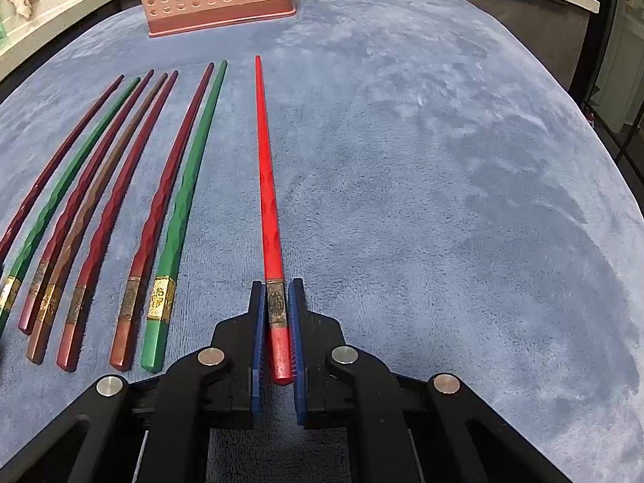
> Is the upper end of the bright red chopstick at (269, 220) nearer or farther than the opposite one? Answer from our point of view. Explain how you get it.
Ends: upper (257, 55); lower (283, 384)
Axis, lower to upper (right, down, forward): [-0.16, -0.82, 0.55]
Result: farther
